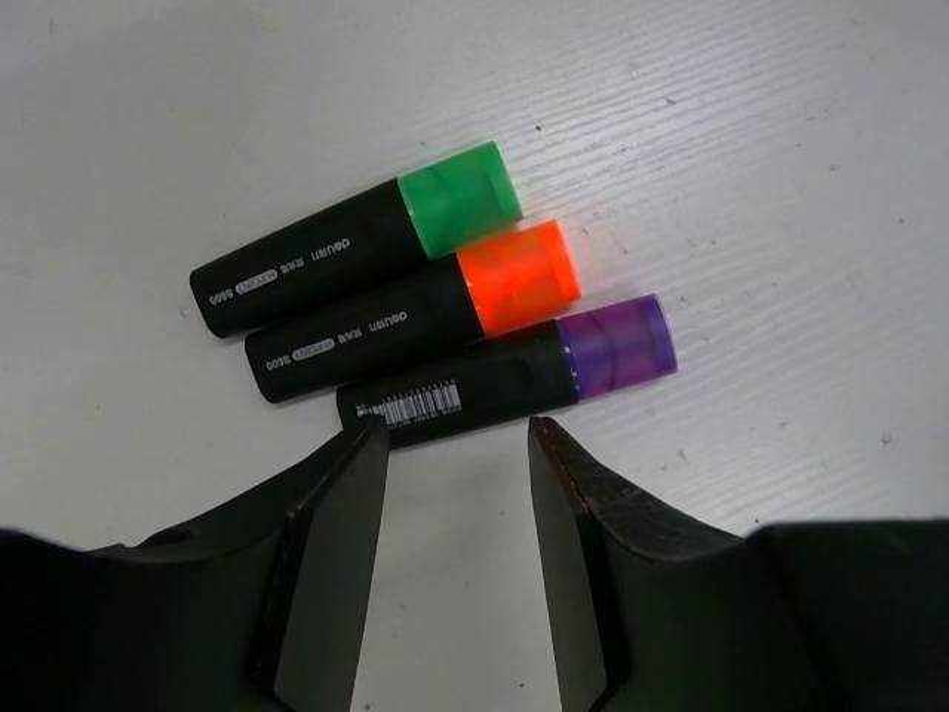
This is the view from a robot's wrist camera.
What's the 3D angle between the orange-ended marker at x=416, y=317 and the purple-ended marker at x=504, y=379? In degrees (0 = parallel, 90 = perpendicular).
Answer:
3°
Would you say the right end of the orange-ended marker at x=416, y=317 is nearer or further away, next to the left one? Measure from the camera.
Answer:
Nearer
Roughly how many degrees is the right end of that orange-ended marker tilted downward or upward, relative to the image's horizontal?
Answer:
21° up
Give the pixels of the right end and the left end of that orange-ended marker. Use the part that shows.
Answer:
x=572, y=258 and x=255, y=378
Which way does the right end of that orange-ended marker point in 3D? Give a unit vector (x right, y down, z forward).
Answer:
x=0.93, y=-0.34, z=-0.09
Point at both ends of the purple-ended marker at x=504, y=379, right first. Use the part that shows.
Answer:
x=668, y=329 and x=343, y=428
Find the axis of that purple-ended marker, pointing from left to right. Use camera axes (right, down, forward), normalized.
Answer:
x=0.95, y=-0.30, z=-0.09
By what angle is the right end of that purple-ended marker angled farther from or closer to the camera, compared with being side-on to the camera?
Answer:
3° closer
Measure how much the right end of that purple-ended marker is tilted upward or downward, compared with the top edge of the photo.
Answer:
17° up
